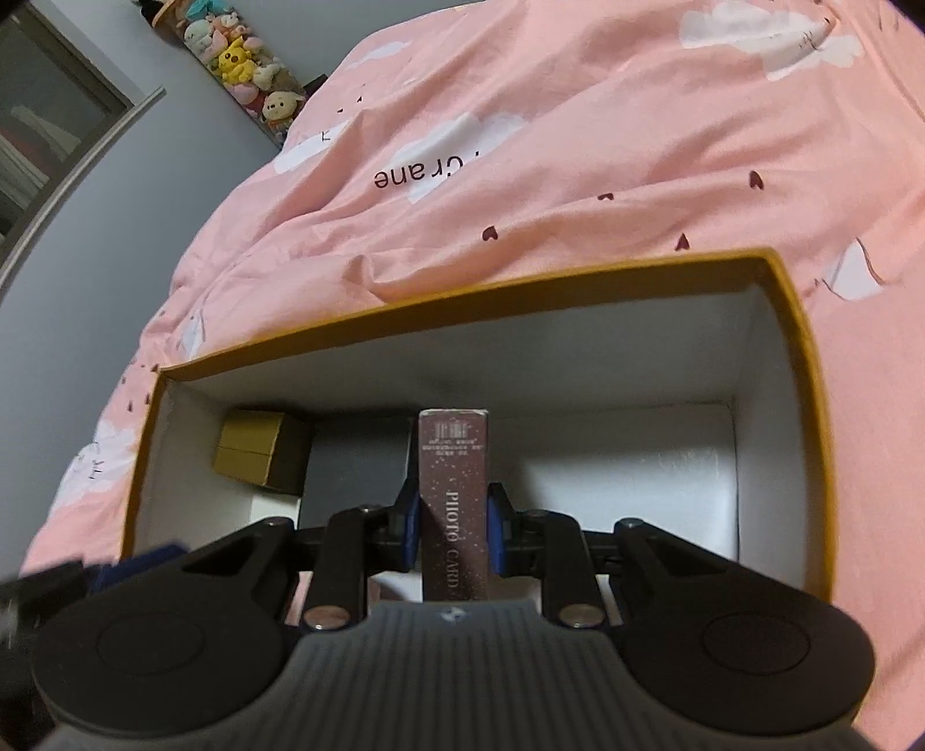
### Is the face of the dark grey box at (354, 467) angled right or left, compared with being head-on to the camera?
Left.

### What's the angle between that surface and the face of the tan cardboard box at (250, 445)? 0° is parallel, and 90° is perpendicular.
1 degree.

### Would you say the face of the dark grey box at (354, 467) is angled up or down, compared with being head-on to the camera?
Up.

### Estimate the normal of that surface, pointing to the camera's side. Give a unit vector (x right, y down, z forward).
[-0.41, -0.37, -0.83]

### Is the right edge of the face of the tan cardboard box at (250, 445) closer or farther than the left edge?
Closer.

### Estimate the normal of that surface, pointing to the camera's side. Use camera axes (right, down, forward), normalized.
[-0.40, -0.37, -0.84]

